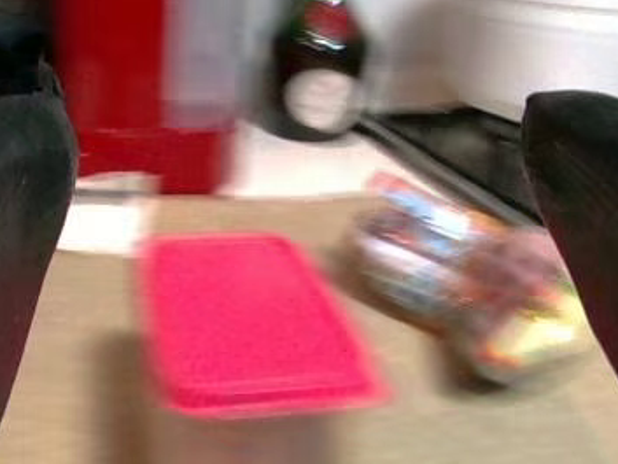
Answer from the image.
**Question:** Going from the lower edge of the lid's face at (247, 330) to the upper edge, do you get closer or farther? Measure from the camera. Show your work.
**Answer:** Normal (right, down, forward): x=0.11, y=-0.89, z=-0.44
Result: farther

